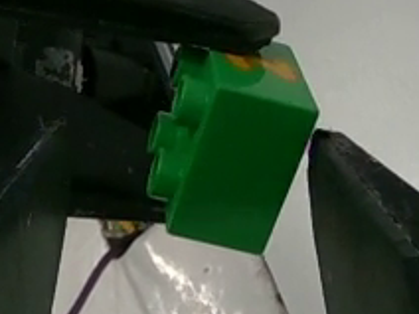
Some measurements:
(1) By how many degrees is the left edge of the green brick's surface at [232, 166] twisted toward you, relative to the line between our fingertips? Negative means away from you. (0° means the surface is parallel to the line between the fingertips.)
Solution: 2
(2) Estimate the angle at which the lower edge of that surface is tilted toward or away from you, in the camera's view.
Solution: 30° away.
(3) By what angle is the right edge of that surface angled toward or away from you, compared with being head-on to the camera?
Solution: 5° away.
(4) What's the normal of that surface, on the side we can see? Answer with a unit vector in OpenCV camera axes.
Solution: [0.04, 0.49, -0.87]
